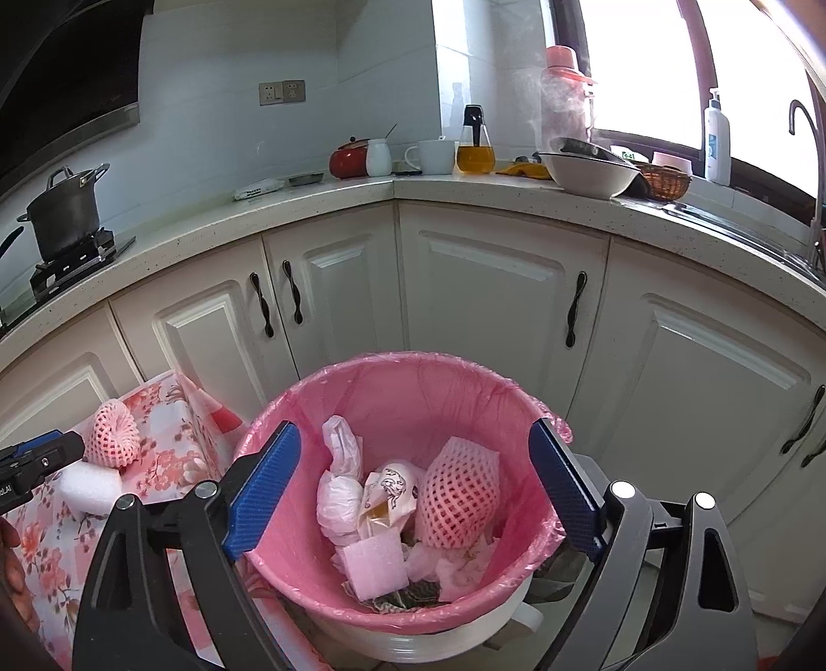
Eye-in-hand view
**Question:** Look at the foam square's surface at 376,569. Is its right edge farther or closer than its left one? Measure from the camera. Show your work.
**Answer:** Normal (right, down, forward): x=0.40, y=-0.21, z=-0.89
Result: farther

